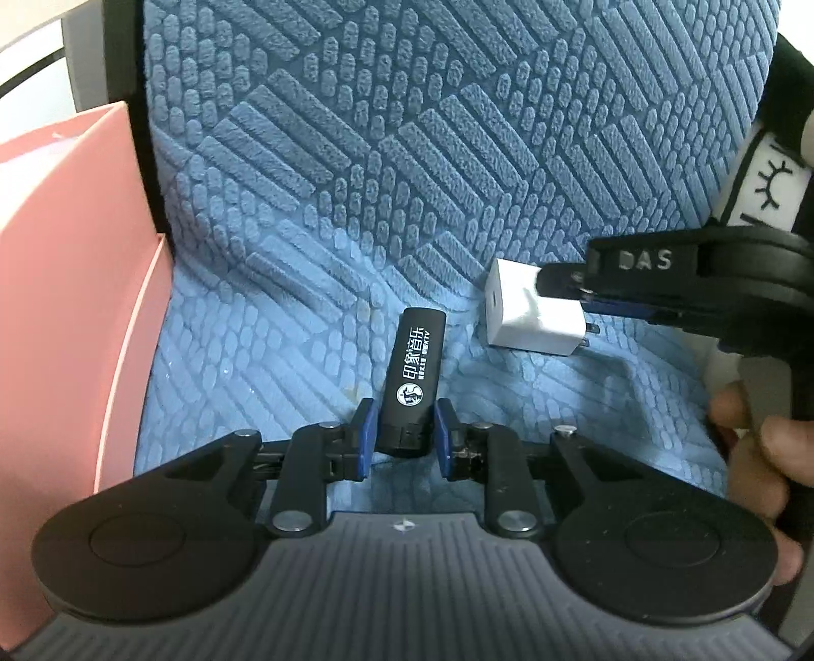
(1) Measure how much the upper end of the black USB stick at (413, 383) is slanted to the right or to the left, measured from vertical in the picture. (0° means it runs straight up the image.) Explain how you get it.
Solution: Ends: upper (423, 307); lower (404, 457)
Result: 7° right
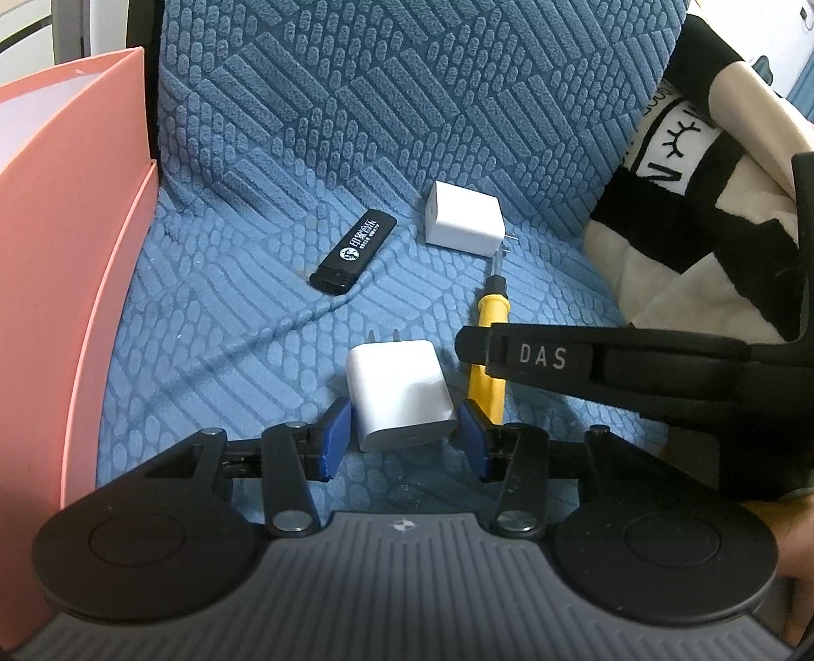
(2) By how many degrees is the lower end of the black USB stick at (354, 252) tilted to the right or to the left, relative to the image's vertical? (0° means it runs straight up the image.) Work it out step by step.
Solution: Ends: lower (323, 294); upper (385, 211)
Result: 37° left
